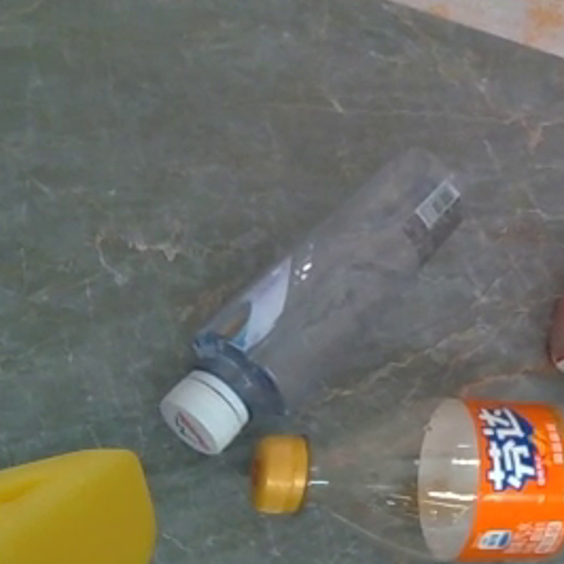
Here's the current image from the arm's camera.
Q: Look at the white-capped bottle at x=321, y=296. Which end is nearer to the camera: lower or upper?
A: The lower end.
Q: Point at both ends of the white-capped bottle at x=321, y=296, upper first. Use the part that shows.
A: x=442, y=164 and x=187, y=444
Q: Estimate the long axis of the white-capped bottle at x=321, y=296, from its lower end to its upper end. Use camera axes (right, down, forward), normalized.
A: (0.63, -0.67, 0.39)
